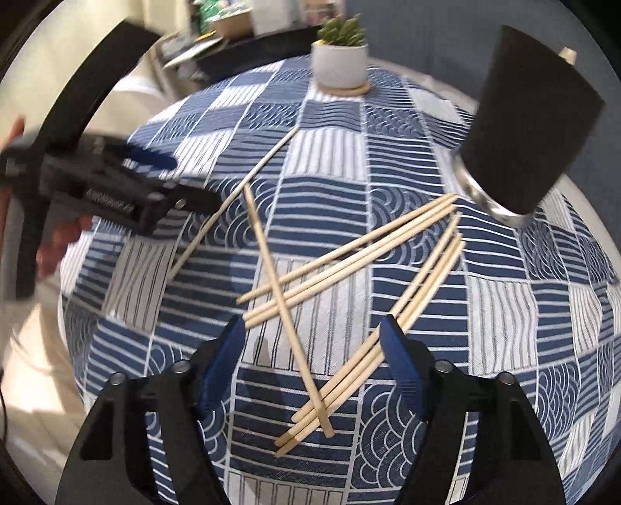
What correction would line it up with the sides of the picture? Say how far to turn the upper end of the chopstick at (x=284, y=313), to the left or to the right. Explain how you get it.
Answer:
Ends: upper (x=245, y=185); lower (x=331, y=436)
Result: turn it to the right by 19 deg
